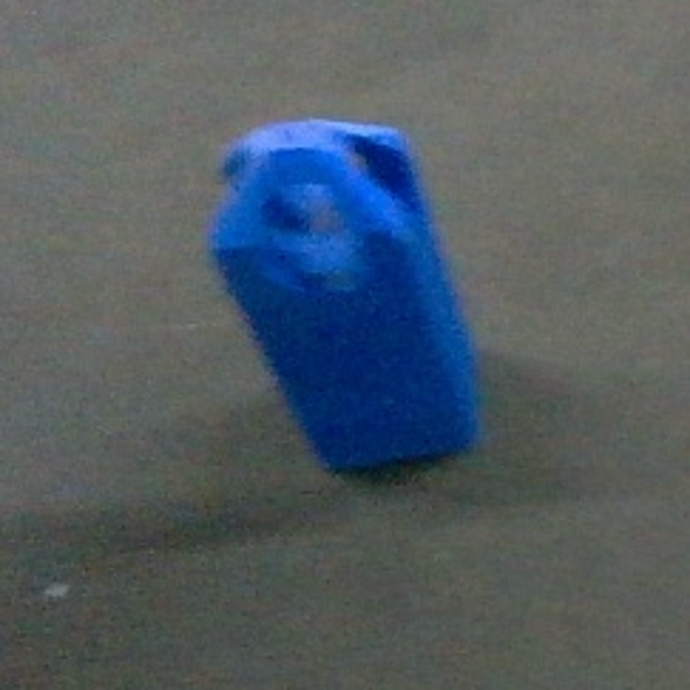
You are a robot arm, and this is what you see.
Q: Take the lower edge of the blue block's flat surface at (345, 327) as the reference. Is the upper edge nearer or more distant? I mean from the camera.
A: Nearer.
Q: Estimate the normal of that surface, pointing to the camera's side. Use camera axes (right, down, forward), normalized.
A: (0.00, 0.60, -0.80)
